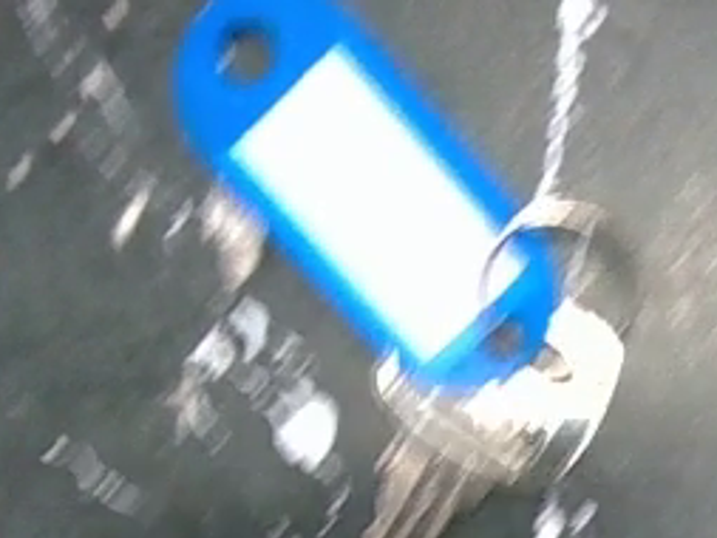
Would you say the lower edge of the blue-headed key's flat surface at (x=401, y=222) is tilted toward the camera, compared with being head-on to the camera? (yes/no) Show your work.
Normal (right, down, forward): x=-0.16, y=-0.14, z=-0.98
Result: Yes.
